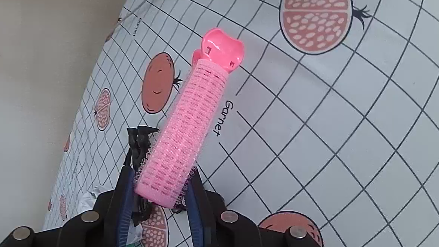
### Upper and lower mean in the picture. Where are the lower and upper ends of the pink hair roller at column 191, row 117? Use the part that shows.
column 153, row 202 and column 225, row 31

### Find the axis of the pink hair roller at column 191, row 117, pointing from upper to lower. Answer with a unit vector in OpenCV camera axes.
x=-0.33, y=0.88, z=-0.35

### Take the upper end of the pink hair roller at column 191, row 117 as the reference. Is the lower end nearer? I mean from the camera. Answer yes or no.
Yes

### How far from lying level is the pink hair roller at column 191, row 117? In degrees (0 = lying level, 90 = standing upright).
22°

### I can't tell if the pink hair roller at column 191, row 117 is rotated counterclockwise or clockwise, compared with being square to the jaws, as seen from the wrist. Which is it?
Clockwise

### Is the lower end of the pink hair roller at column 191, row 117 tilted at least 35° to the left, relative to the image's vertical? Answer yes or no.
No

